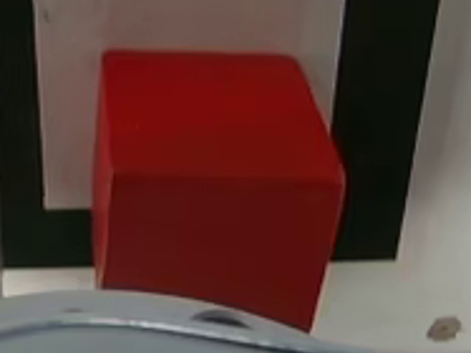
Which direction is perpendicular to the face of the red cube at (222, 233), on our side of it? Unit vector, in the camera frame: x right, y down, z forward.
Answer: (0.13, 0.60, -0.79)
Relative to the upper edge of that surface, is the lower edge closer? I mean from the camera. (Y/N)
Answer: N
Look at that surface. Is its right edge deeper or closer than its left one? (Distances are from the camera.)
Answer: Deeper
